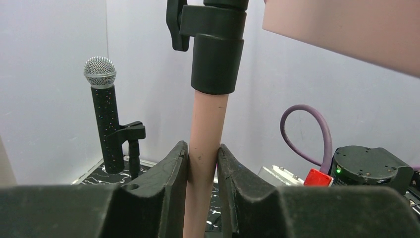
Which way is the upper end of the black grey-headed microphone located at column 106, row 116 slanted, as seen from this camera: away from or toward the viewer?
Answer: toward the viewer
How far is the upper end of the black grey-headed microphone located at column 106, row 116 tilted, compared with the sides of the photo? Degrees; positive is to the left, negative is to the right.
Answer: 7
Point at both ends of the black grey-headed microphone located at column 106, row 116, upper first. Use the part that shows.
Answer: column 98, row 56 and column 113, row 174
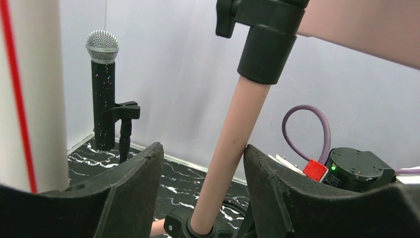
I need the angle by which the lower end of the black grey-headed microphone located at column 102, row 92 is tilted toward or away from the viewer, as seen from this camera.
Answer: 22 degrees away from the viewer
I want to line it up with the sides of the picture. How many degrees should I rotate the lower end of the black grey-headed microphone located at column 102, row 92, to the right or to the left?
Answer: turn it 1 degree to the left
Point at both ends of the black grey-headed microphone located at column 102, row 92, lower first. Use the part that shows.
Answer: column 103, row 150 and column 102, row 30
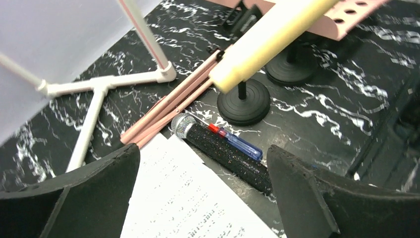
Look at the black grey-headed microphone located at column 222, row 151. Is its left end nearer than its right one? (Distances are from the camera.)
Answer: nope
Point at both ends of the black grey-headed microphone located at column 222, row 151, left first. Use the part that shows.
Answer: column 173, row 117 and column 274, row 187
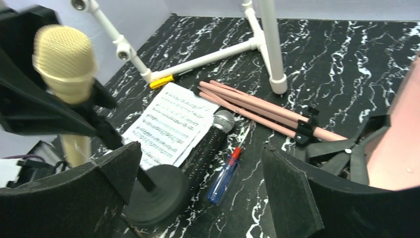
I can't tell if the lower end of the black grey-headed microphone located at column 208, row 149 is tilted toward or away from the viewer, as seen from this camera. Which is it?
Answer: toward the viewer
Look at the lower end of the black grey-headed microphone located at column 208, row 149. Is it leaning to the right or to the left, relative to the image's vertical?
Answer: to the left
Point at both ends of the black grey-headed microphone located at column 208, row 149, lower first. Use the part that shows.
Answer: column 185, row 188 and column 229, row 112
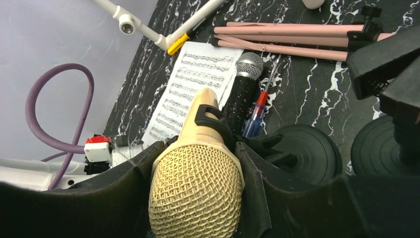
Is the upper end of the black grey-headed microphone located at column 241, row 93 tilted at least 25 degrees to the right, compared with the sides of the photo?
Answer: nope
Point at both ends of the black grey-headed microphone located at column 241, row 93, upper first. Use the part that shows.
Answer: column 252, row 52 and column 231, row 132
